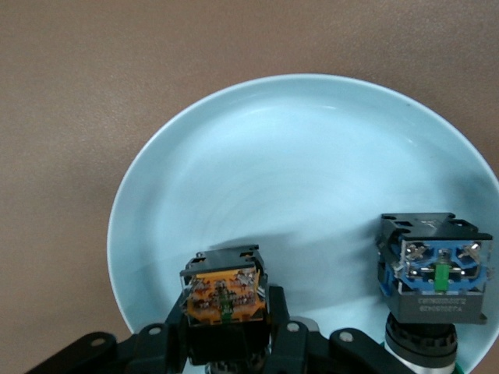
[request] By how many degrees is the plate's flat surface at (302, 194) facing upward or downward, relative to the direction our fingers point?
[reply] downward by 12°
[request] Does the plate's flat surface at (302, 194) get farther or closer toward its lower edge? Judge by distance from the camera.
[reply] farther
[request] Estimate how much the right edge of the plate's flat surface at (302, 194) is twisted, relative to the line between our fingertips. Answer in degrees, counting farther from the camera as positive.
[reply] -8
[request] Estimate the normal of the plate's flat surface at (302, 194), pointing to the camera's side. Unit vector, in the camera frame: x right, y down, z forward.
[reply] (-0.14, 0.29, -0.95)
